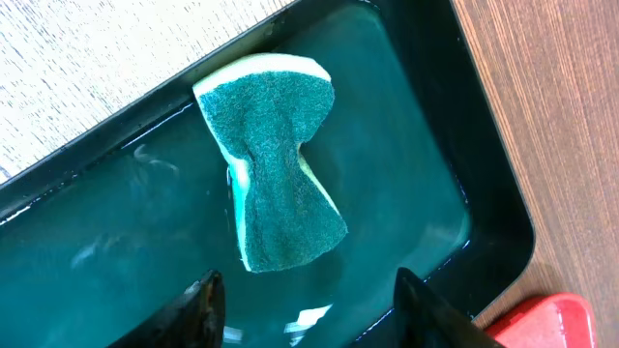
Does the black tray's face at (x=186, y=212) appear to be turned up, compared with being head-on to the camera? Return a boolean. False
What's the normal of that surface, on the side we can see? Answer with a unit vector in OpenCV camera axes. x=0.32, y=0.18, z=-0.93
